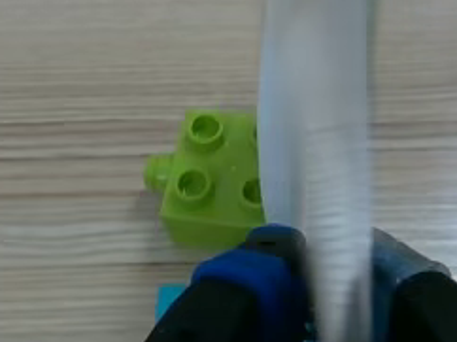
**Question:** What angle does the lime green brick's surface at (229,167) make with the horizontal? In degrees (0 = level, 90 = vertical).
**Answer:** 8°

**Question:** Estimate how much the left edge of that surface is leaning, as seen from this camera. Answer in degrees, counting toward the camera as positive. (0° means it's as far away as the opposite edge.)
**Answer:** 1

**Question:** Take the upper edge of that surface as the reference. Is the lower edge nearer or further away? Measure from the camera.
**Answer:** Nearer

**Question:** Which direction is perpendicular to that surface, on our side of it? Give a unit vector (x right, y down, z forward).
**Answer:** [0.01, -0.51, -0.86]

